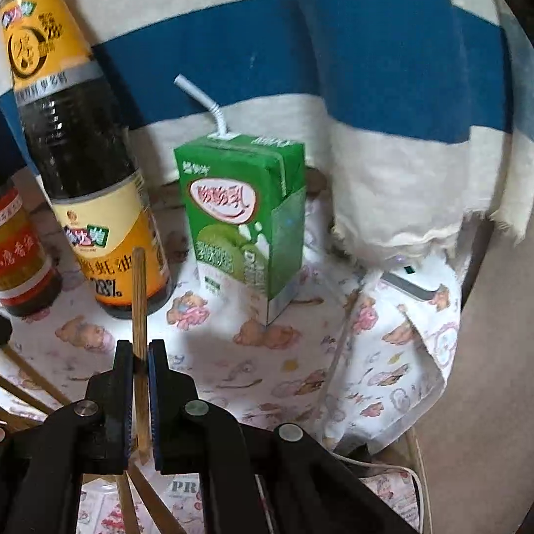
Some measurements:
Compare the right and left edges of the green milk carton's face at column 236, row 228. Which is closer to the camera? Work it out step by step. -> Normal (right, down, forward): x=-0.57, y=0.51, z=-0.64
Result: Right
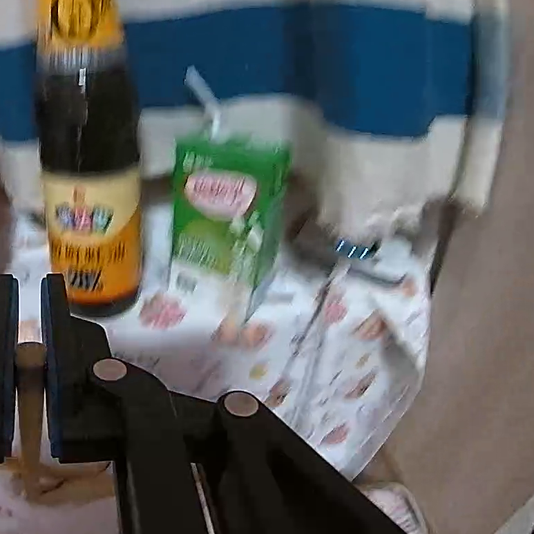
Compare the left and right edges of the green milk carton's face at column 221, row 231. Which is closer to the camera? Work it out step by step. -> Normal (right, down, forward): x=-0.35, y=0.44, z=-0.83
Result: Right
